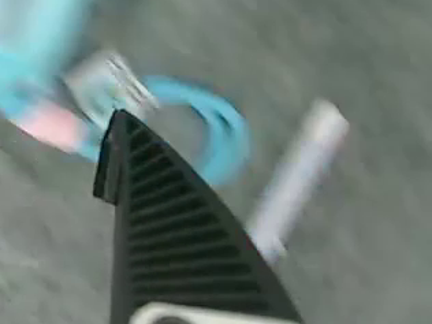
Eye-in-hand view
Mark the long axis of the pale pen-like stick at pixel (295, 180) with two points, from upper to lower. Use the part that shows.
(336, 105) and (253, 254)
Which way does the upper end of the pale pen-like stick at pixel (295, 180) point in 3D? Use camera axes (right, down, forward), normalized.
x=0.48, y=-0.87, z=-0.09
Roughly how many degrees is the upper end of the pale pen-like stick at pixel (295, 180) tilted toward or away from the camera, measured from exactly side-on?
4° toward
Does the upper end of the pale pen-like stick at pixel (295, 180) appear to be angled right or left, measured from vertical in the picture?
right
